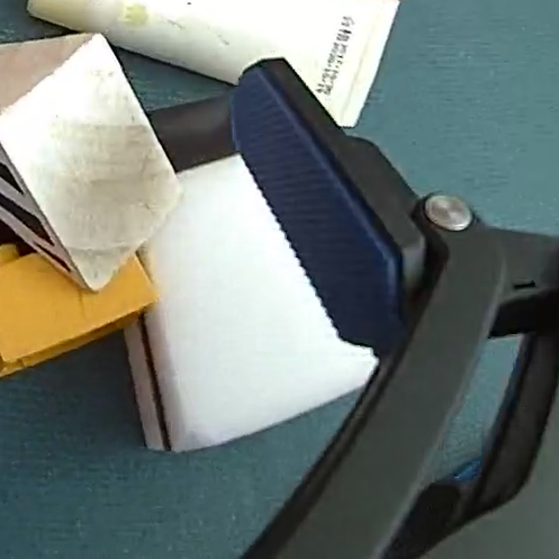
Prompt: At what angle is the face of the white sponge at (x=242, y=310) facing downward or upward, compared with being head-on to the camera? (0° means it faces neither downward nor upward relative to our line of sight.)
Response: 8 degrees up.

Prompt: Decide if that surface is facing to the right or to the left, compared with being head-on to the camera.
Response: Right.

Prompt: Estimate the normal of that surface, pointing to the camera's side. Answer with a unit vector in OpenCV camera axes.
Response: [0.43, -0.18, -0.89]

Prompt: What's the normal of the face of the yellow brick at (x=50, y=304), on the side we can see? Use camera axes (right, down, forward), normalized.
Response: [0.42, -0.23, -0.88]

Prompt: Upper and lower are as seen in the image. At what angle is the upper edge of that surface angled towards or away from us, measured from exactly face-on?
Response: 10 degrees away.

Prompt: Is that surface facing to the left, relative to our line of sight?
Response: No.

